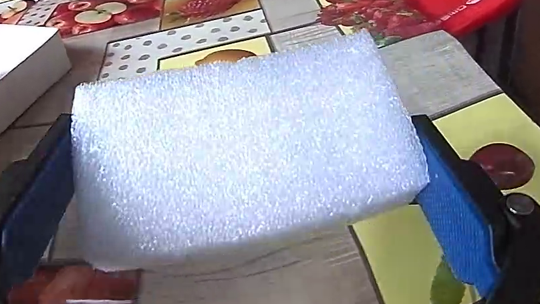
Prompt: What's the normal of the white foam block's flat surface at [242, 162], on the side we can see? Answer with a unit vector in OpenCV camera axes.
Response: (0.02, -0.30, -0.95)

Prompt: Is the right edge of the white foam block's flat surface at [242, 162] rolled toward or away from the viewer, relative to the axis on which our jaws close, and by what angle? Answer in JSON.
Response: {"direction": "toward", "degrees": 3}

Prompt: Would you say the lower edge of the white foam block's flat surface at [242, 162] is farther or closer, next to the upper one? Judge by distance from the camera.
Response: Closer

